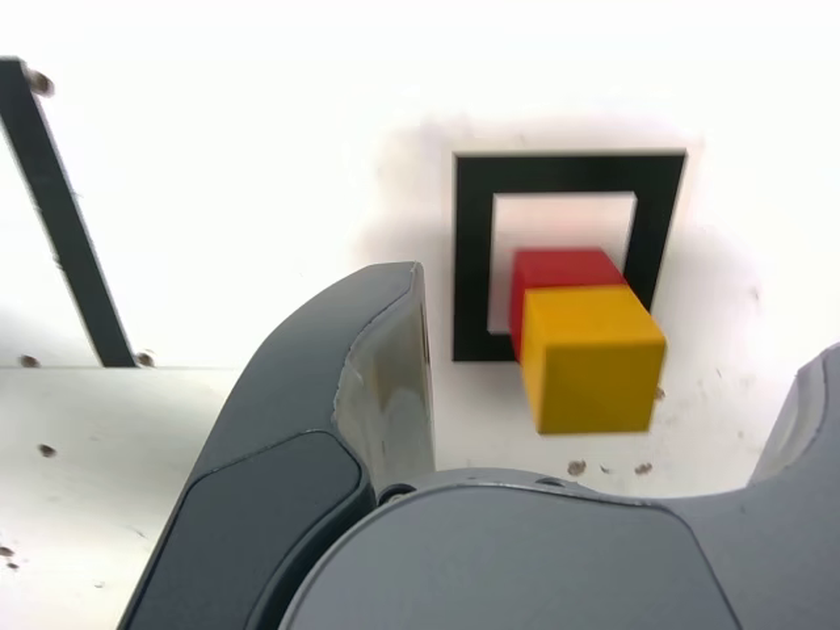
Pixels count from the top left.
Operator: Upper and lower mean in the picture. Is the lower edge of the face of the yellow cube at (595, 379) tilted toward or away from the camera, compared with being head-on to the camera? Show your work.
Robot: Normal (right, down, forward): (-0.03, 0.45, -0.89)
Result: Away.
